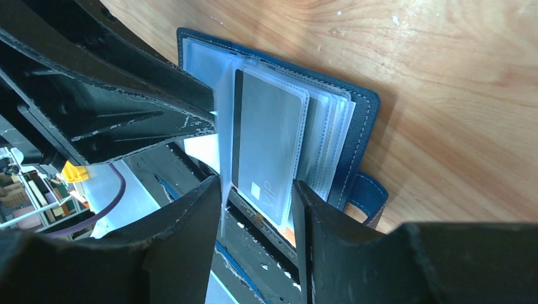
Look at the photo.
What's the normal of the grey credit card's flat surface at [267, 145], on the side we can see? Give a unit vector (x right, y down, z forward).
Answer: (-0.67, 0.28, -0.69)
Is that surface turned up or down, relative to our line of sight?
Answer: down
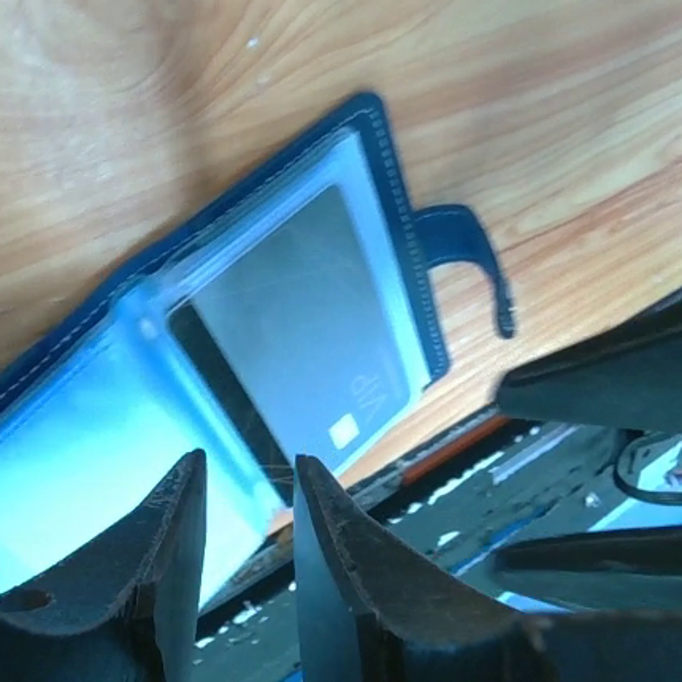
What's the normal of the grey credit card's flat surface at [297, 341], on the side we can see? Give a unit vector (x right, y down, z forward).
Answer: (0.65, 0.39, -0.65)
